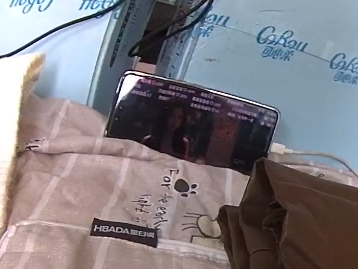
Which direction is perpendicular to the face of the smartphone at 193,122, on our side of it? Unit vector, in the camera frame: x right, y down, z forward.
(0.11, 0.03, -0.99)
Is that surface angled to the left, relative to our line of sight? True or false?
false
